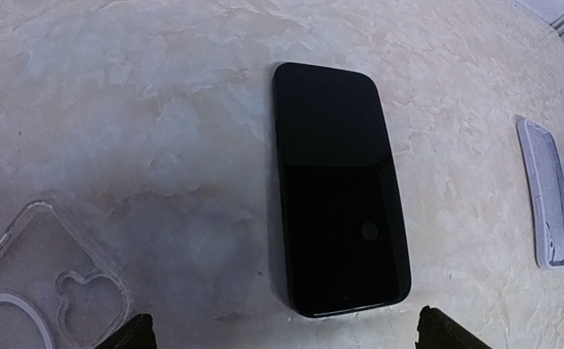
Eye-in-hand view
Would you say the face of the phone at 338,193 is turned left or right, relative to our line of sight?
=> Right
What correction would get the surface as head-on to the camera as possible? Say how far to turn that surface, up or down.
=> Turn it 17° down
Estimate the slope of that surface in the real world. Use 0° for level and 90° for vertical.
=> 1°
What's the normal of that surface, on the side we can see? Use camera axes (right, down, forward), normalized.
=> (0.23, -0.32, -0.92)
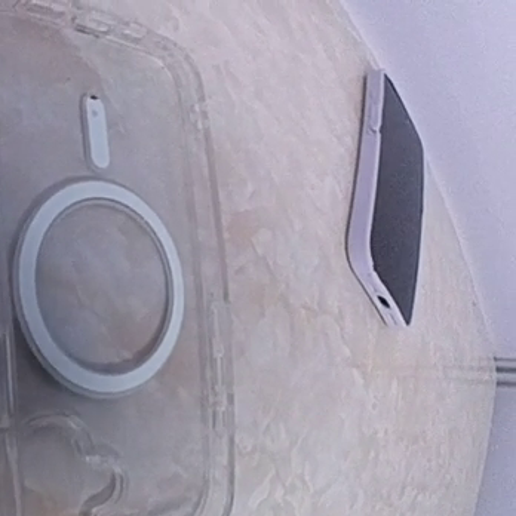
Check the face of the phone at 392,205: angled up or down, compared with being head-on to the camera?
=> Up
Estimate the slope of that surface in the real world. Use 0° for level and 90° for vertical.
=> 1°
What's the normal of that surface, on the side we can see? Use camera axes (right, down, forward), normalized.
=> (0.81, -0.12, -0.57)
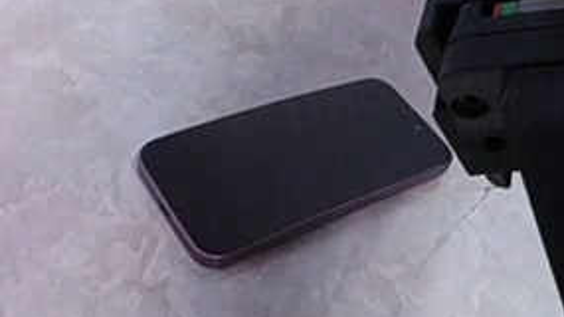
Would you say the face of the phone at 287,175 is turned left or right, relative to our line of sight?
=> Right
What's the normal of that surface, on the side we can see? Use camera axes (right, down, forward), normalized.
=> (0.22, -0.70, -0.68)
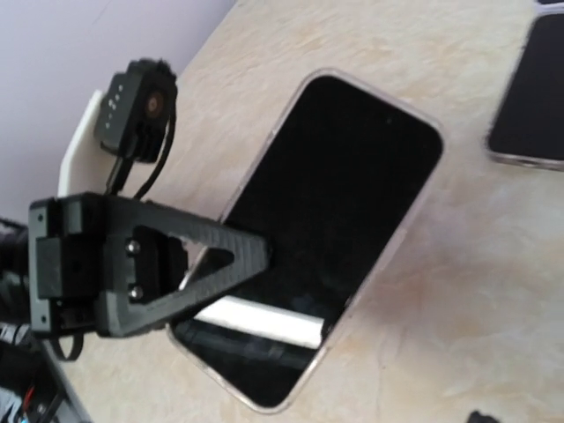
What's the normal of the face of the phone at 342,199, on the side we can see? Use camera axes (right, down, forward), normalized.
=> (-0.33, -0.10, -0.94)
